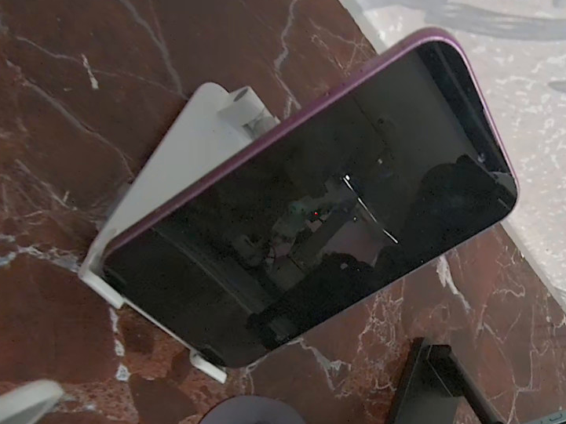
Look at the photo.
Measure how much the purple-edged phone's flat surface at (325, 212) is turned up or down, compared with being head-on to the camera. 33° down
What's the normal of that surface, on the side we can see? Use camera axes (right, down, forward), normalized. (-0.02, 0.54, -0.84)
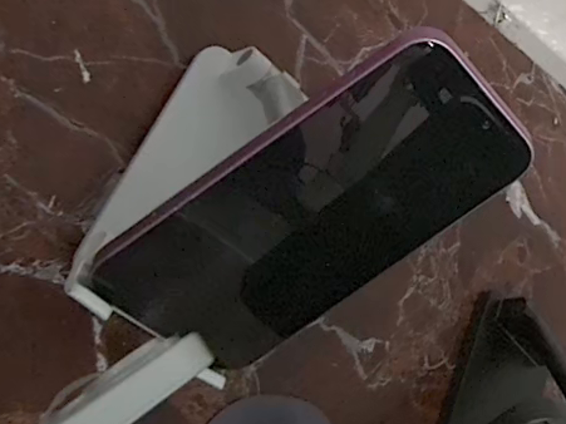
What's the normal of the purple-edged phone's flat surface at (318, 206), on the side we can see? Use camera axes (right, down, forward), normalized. (-0.01, 0.66, -0.75)
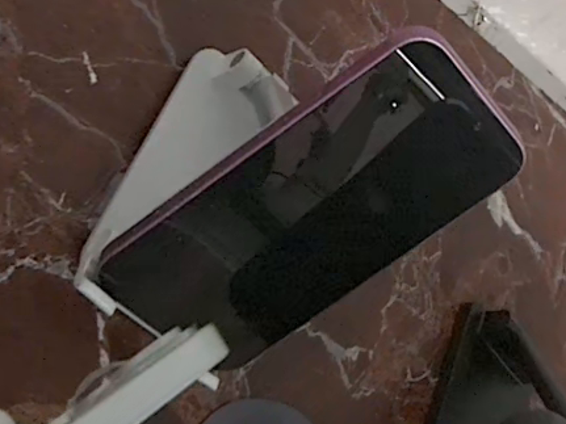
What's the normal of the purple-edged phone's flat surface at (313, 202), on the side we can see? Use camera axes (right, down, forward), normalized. (0.01, 0.65, -0.76)
